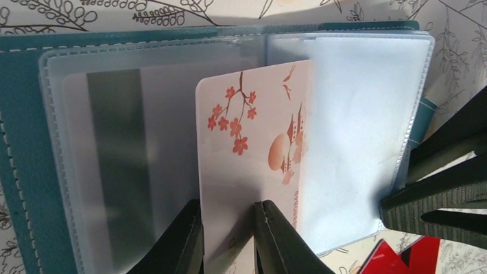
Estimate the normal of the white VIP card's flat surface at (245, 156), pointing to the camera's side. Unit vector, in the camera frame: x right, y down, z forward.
[0.60, 0.31, -0.74]

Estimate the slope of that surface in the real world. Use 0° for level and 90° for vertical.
6°

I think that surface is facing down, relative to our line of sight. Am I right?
yes

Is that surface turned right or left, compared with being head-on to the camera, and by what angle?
40° right

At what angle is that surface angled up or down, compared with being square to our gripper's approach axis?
8° up

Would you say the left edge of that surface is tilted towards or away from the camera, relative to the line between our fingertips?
towards the camera

